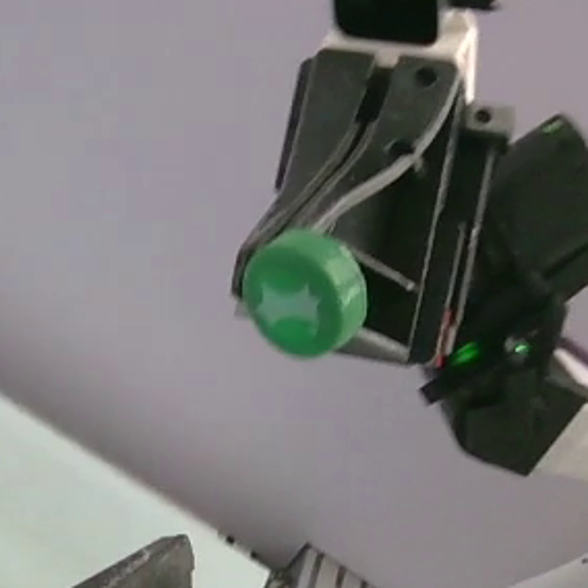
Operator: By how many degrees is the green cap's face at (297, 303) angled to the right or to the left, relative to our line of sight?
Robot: 25° to the left
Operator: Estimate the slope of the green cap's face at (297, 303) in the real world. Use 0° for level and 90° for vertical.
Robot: 82°
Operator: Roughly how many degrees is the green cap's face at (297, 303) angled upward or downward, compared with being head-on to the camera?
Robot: 14° downward
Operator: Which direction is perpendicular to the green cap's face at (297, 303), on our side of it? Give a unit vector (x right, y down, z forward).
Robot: x=-0.42, y=0.21, z=-0.88
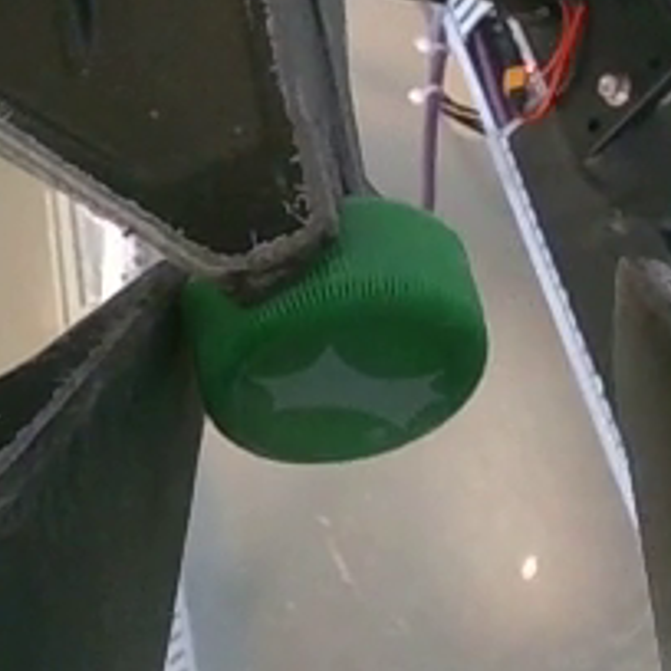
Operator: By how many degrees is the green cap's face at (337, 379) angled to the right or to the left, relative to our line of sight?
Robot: 7° to the right
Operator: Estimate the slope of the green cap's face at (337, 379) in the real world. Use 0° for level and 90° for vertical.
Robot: 77°
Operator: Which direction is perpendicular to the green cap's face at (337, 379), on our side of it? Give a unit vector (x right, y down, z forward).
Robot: x=0.08, y=0.71, z=-0.70
